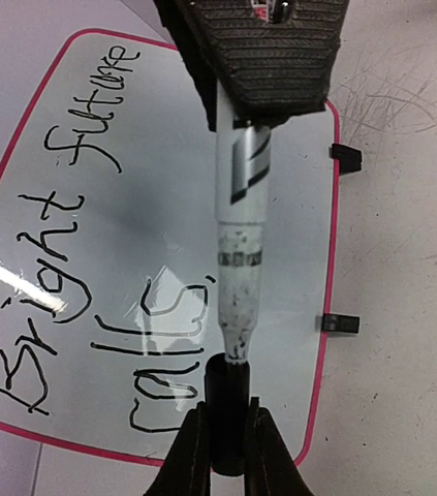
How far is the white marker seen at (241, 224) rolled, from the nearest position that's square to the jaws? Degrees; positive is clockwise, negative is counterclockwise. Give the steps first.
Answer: Ends: upper (242, 85); lower (238, 364)
Axis, lower to upper (right, down, forward): (0.00, -0.98, -0.21)
Fingers: (0.04, -0.45, 0.89)
Result: 1
